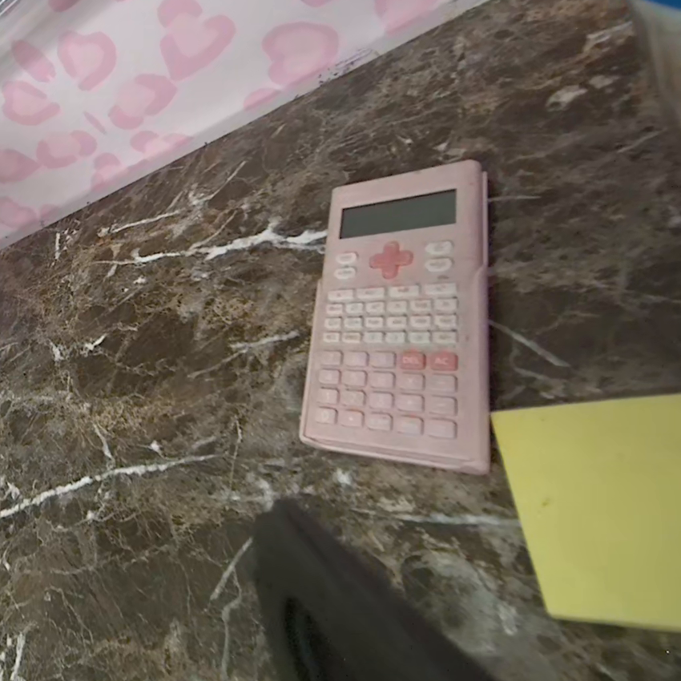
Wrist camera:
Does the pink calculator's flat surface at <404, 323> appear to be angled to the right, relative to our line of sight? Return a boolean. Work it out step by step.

Normal (right, down, forward): (-0.38, -0.41, -0.83)
Result: False

